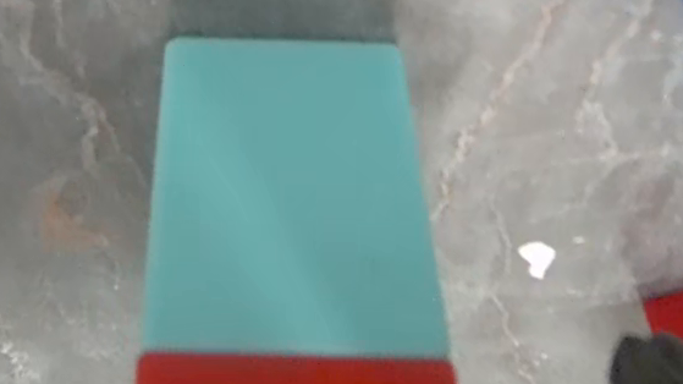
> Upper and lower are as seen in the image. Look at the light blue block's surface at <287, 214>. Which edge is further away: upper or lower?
the upper edge
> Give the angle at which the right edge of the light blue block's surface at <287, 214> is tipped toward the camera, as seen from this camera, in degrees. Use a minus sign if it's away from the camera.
-5
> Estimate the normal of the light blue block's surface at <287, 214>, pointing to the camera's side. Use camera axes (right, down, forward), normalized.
(0.13, -0.52, -0.85)
